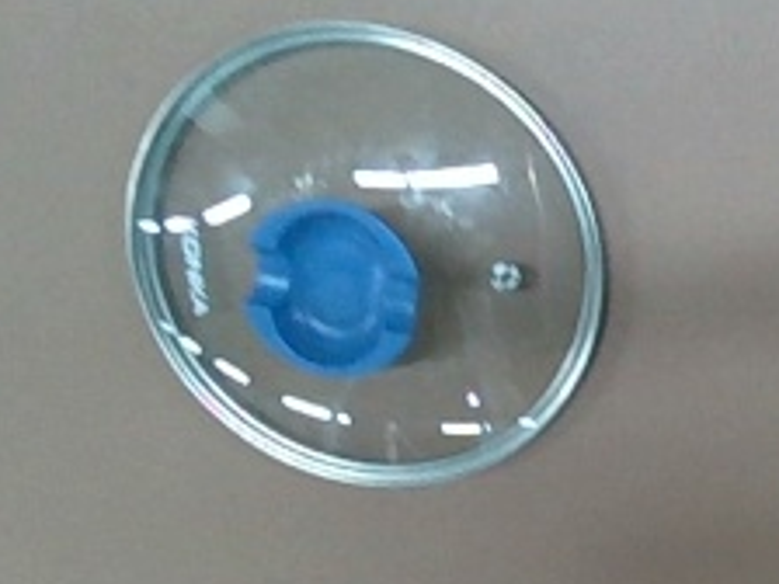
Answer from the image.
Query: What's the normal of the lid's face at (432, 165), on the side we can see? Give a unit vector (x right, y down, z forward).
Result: (-0.27, 0.20, -0.94)
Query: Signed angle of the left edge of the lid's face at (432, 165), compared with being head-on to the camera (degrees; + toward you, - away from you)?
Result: -14
